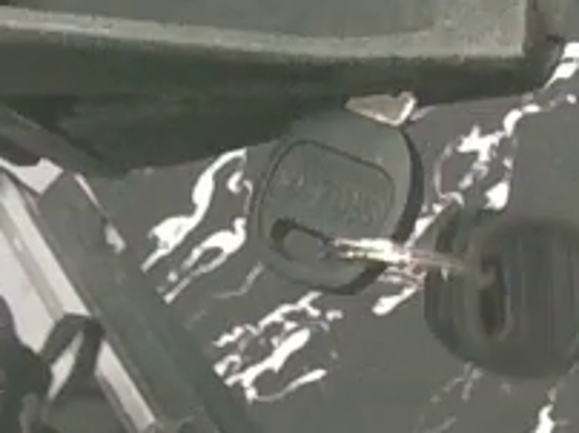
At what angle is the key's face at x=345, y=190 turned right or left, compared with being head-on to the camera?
Left by 20°

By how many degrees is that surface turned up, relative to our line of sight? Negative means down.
17

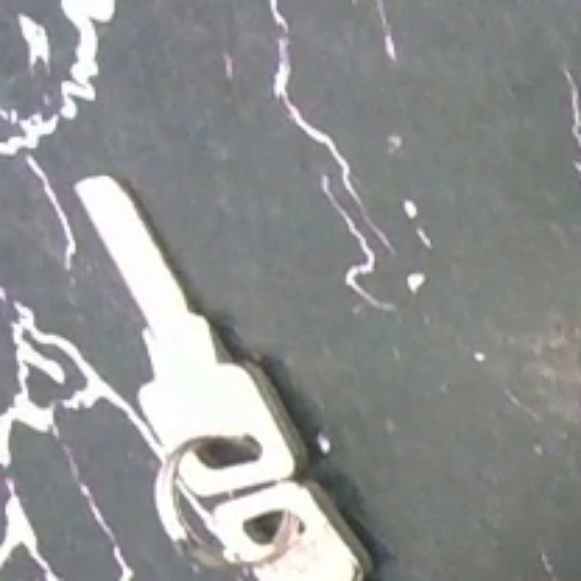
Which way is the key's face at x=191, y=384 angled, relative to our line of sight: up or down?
Down

